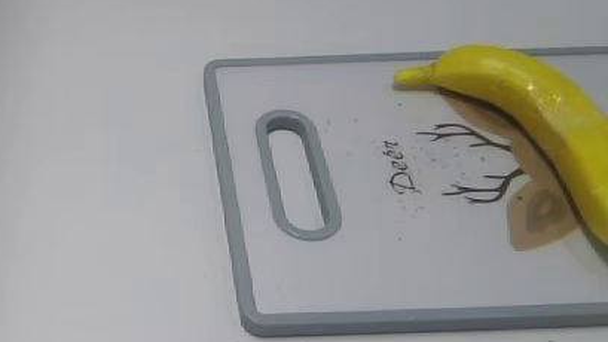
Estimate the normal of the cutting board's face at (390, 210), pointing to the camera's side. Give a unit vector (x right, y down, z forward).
x=0.15, y=-0.69, z=-0.71
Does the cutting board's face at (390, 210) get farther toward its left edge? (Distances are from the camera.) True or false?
false
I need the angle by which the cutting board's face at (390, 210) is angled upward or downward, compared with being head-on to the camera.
up by 42°
